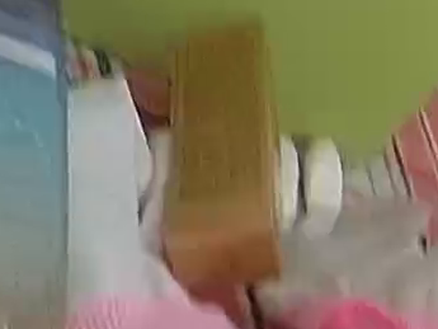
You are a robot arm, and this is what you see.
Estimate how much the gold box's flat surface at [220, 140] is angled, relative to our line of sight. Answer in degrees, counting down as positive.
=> -43
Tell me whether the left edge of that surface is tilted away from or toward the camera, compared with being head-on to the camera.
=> away from the camera
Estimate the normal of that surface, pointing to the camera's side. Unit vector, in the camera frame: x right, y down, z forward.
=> (-0.26, -0.65, -0.71)
